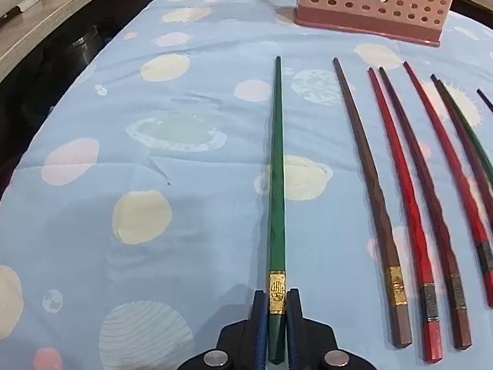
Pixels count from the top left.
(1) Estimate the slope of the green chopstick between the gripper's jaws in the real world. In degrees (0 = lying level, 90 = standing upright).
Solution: 2°
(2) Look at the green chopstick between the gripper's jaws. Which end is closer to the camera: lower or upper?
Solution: the lower end
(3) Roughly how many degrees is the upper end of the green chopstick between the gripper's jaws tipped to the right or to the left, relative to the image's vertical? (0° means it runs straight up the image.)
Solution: 0°
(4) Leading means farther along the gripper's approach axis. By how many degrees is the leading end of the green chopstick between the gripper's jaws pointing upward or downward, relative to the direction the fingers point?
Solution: upward by 42°
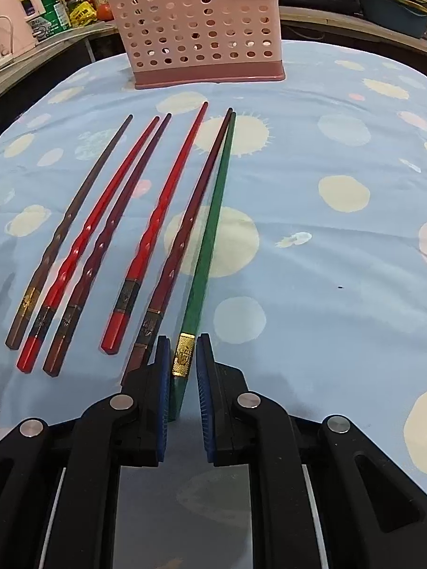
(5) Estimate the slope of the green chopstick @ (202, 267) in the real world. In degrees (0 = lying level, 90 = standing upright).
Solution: 1°
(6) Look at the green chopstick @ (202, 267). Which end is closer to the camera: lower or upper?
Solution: the lower end
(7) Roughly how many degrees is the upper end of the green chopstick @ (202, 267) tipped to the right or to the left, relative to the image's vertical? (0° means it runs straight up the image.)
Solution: to the right by 12°
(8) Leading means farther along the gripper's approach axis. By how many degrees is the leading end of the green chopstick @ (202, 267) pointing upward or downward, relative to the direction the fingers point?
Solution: upward by 45°
